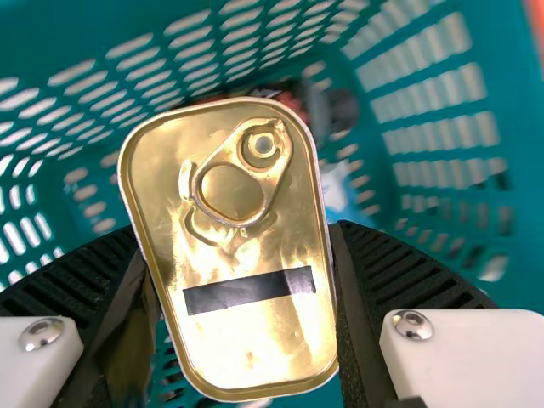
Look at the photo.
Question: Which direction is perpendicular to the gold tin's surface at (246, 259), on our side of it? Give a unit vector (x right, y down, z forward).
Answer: x=0.06, y=0.15, z=-0.99

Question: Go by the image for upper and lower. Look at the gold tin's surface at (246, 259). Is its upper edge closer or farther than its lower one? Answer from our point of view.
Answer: Closer.

